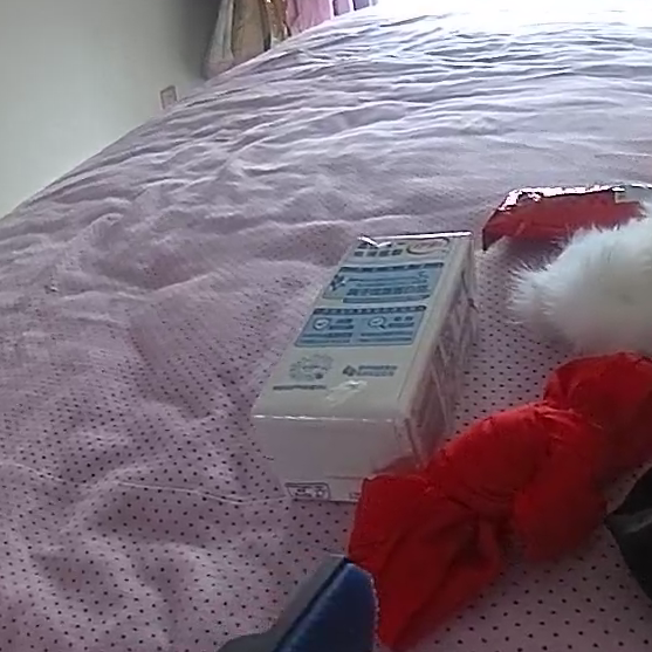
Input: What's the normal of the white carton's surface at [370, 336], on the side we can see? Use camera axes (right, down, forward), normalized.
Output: (-0.23, -0.83, -0.50)
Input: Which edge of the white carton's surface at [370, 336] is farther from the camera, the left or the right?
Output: Left
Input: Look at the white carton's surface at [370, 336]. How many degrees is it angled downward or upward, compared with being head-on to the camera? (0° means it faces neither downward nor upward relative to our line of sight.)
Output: Up by 57 deg
